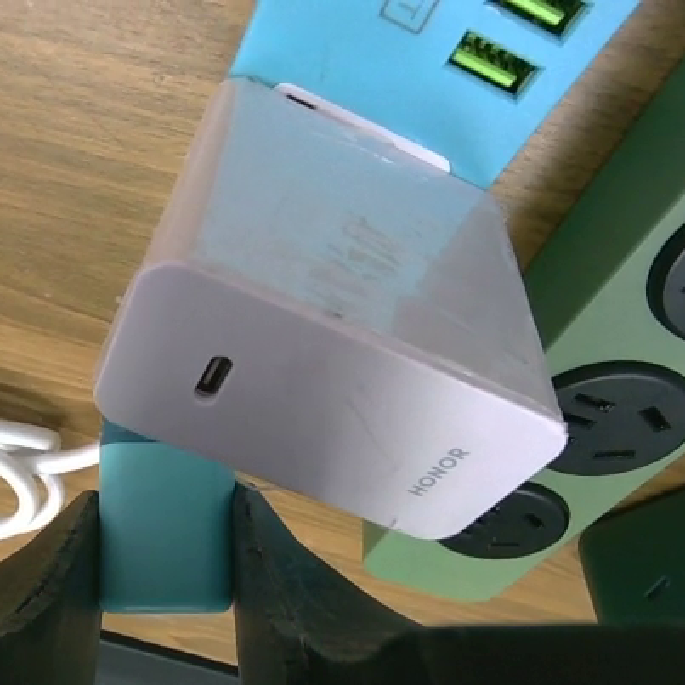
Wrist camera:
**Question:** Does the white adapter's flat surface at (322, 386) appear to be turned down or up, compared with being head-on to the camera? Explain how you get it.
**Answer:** Normal (right, down, forward): x=-0.01, y=0.57, z=-0.82
Result: down

